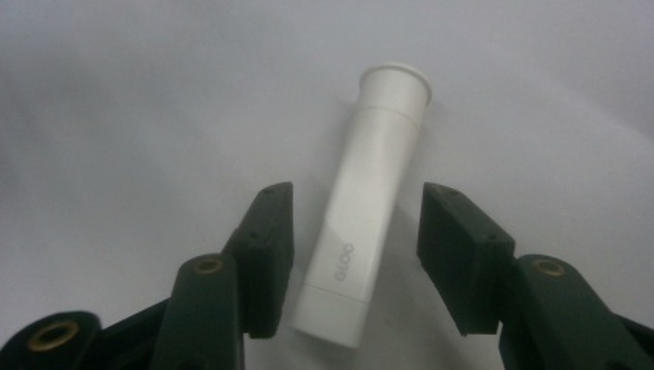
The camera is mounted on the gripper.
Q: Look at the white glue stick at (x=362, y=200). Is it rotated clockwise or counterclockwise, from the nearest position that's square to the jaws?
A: CW.
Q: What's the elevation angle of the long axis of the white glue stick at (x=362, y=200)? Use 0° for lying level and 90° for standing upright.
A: 2 degrees.
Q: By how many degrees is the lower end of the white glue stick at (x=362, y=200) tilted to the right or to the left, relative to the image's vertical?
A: 17 degrees left.
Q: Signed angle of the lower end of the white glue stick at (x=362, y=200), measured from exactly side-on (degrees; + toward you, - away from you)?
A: 23
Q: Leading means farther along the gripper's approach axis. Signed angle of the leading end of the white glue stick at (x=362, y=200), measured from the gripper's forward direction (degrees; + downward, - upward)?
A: -51
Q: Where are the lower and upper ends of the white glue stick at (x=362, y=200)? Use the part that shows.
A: (x=321, y=336) and (x=402, y=64)
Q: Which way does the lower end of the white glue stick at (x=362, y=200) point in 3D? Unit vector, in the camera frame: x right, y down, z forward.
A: (-0.31, 0.89, -0.35)
